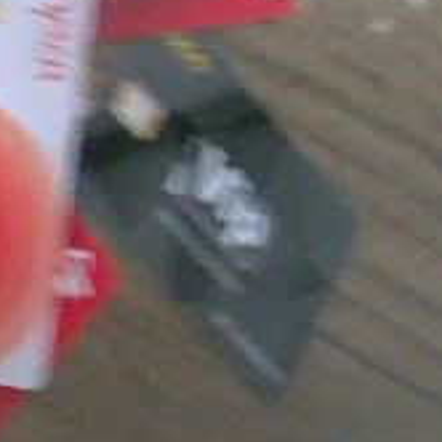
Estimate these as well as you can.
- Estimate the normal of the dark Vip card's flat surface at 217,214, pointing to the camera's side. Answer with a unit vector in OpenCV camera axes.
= [0.77, -0.11, -0.63]
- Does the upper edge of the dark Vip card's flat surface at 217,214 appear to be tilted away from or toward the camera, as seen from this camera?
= away
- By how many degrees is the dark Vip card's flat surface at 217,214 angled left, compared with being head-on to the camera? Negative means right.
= -50
